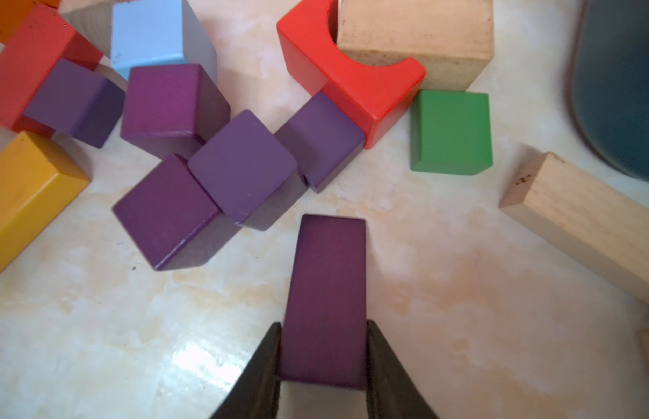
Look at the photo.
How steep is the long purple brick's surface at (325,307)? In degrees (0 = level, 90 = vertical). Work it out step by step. Normal (right, down, forward): x=0.00, y=-0.47, z=-0.88
Up: x=-0.02, y=-0.17, z=-0.99
Result: 18°.
